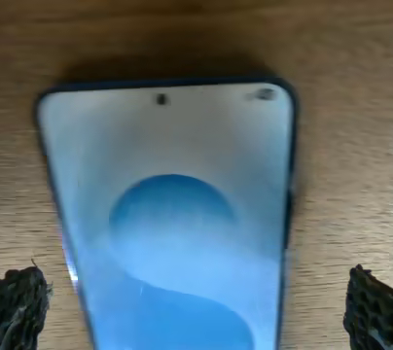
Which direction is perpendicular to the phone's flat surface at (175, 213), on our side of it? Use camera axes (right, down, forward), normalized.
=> [-0.03, 0.35, -0.94]
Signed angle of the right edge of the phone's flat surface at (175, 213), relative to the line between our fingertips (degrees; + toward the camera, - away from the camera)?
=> 1
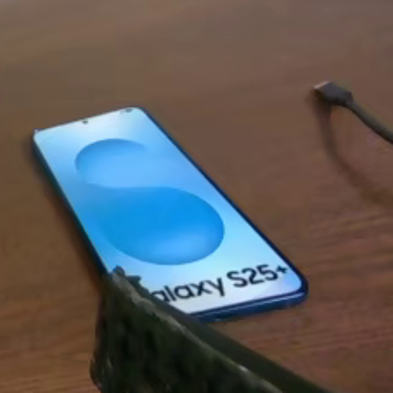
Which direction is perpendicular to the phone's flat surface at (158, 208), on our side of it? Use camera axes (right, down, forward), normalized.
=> [0.04, -0.72, -0.69]
